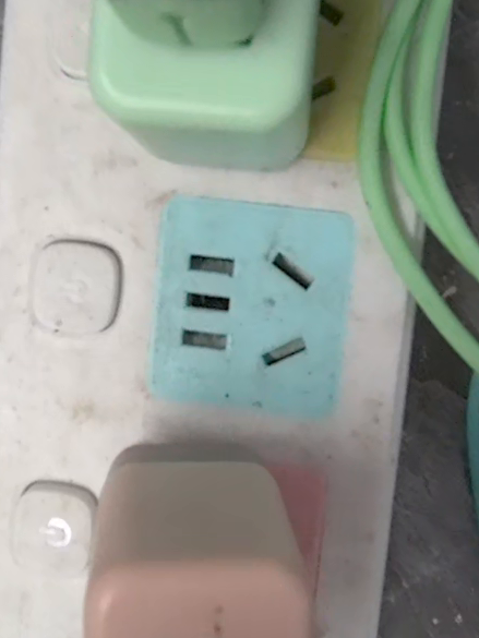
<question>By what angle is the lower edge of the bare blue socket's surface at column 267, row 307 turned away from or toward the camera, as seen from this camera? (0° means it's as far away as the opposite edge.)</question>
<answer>away by 5°</answer>
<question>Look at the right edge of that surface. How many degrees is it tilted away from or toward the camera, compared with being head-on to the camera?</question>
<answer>toward by 2°</answer>
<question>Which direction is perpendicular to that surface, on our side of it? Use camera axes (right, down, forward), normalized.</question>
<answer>x=-0.07, y=0.11, z=-0.99</answer>
